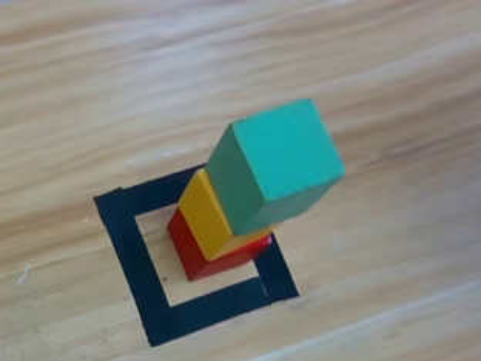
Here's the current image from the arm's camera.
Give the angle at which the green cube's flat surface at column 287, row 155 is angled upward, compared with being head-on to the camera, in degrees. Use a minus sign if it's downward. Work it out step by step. Normal (right, down, forward): x=0.32, y=-0.37, z=-0.87
Result: 25
